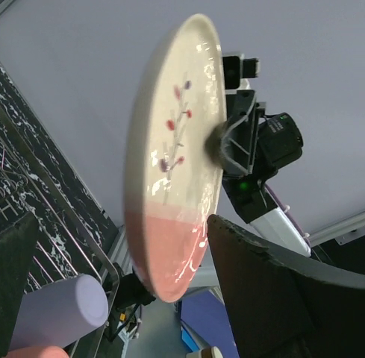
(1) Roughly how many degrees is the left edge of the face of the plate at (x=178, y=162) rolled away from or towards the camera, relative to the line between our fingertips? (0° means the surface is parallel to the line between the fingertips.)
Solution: Towards by 61°
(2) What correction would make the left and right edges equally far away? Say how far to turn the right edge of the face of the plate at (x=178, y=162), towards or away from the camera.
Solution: Turn it towards the camera by 71°
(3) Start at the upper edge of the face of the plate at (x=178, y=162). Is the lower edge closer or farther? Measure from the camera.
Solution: Farther
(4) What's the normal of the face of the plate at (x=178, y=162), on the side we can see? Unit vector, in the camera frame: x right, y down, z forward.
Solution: (0.95, 0.11, -0.30)
